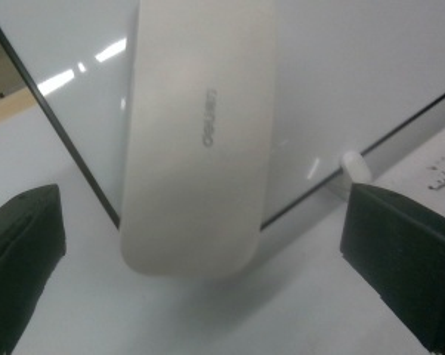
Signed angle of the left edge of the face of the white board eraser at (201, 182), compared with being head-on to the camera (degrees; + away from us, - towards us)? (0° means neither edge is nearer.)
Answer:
-14
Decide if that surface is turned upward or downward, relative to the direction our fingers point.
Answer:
Up.
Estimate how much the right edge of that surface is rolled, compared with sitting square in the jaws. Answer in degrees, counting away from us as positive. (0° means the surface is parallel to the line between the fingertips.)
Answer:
8
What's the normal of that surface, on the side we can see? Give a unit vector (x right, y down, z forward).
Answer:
[0.29, 0.12, -0.95]
